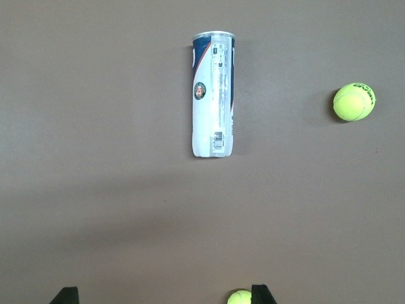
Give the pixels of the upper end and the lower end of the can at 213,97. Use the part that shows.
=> 214,31 and 211,157
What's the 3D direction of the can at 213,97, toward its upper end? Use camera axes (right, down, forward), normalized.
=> x=0.02, y=-1.00, z=-0.04
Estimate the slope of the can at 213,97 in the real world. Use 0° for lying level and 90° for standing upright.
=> 1°.
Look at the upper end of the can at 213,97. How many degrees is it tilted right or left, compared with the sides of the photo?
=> Right by 1°.
